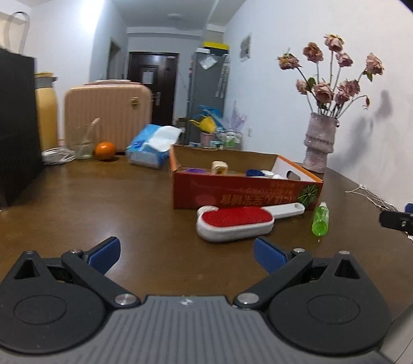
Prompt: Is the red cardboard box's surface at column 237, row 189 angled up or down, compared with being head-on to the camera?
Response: down

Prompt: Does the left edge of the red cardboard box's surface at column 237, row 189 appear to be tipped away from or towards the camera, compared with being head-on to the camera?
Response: towards

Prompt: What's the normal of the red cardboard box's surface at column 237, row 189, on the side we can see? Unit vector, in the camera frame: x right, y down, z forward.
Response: x=0.17, y=0.37, z=-0.91

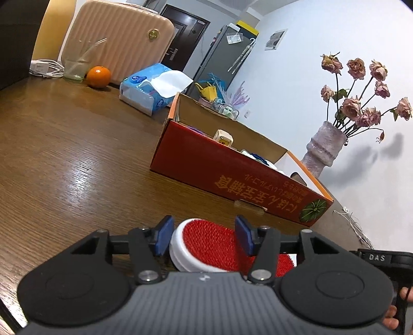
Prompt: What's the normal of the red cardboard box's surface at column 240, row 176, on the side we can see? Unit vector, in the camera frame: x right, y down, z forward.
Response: x=0.06, y=0.55, z=-0.83

